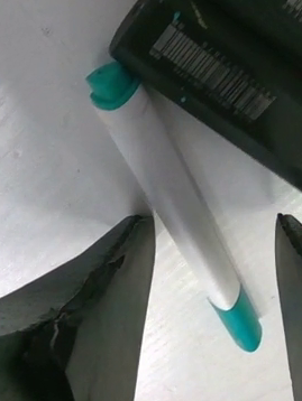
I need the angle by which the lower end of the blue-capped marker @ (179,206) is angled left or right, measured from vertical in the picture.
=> 29° right
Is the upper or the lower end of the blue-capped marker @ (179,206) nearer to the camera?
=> Upper
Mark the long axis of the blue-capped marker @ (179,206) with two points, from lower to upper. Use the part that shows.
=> (258,347) and (101,67)
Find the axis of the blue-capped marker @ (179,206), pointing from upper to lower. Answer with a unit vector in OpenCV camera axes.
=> [0.42, 0.70, 0.58]
